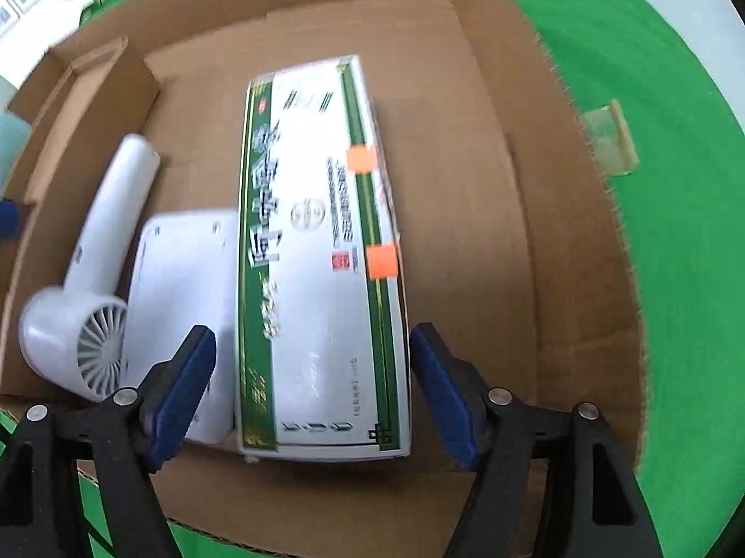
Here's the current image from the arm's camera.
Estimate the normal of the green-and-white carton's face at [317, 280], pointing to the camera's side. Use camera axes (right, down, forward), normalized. x=-0.11, y=-0.21, z=-0.97
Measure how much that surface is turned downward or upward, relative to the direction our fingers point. 34° upward.
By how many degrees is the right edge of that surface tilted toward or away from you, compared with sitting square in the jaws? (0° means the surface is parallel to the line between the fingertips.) 17° toward me.
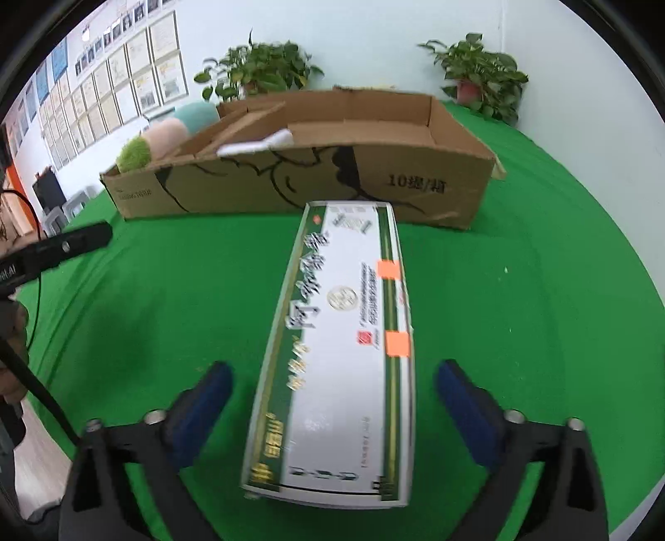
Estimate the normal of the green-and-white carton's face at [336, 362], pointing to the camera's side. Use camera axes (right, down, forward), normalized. x=-0.05, y=-0.69, z=-0.72
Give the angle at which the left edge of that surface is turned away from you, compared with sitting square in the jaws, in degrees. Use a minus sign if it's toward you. 3
